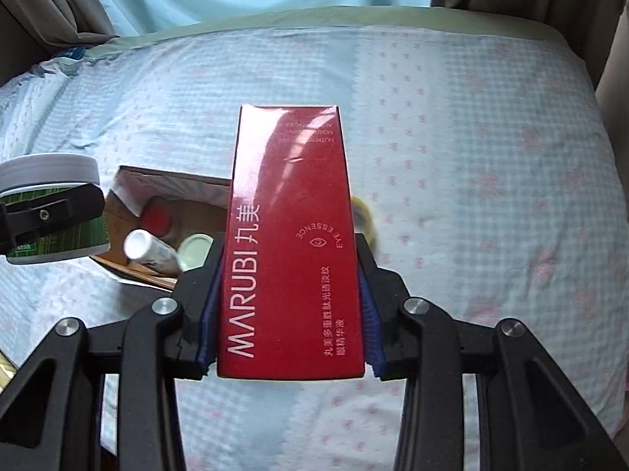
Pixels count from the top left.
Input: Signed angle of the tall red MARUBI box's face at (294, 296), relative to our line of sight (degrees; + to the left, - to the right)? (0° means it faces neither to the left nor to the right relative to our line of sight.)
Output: -1
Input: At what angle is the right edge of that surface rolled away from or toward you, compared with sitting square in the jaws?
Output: 0 degrees
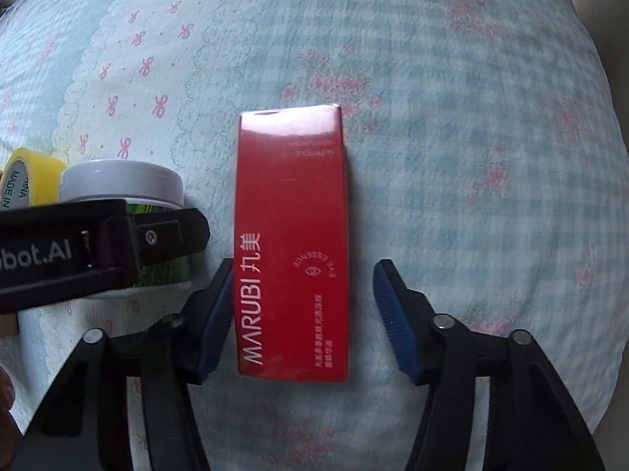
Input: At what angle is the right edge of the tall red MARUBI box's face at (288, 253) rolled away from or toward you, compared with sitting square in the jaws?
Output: 8 degrees toward me
